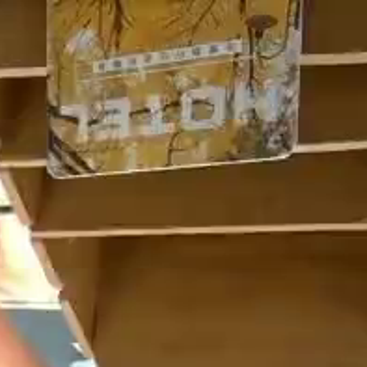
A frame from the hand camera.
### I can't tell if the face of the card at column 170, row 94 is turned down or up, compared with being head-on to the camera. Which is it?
Up

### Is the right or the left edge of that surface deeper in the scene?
The left edge

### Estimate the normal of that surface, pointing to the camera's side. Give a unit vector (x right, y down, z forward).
[-0.24, -0.16, -0.96]

